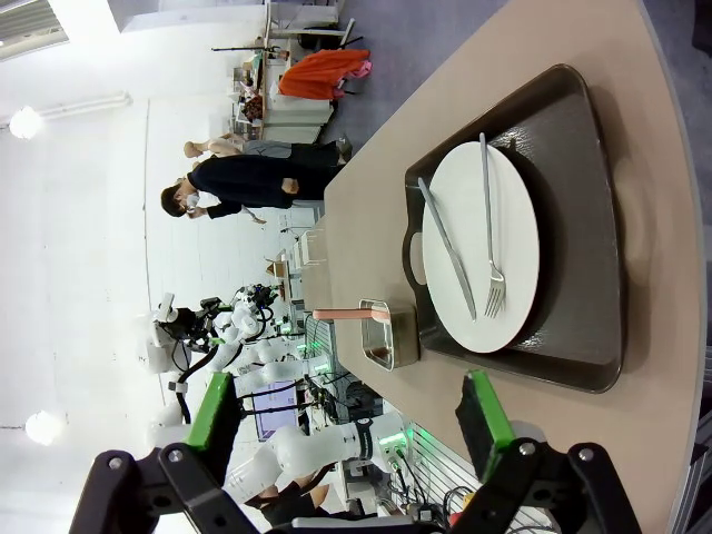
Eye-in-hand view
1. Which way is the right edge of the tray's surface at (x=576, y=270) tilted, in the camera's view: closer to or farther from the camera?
Closer.
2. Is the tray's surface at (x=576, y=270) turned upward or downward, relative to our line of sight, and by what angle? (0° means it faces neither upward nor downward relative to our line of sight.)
6° down.
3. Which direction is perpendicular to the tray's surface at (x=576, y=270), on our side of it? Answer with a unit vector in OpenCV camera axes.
x=-0.93, y=0.08, z=-0.36
